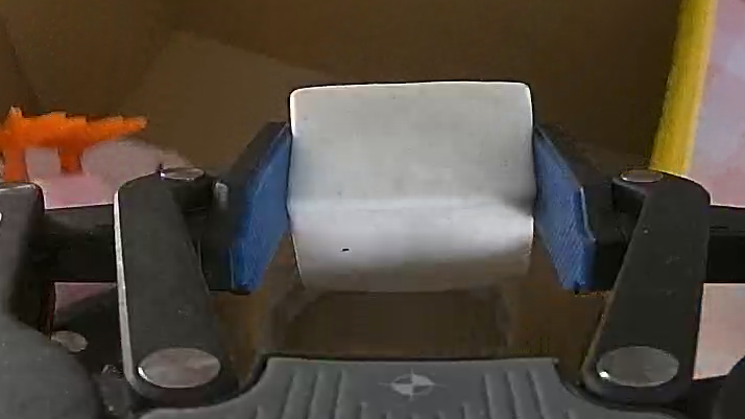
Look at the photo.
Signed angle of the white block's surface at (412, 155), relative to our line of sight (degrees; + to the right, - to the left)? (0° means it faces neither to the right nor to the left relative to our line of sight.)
-3
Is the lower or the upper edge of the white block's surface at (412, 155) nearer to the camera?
Lower.
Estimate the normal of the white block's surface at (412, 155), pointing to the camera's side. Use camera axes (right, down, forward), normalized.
(-0.10, -0.23, -0.97)
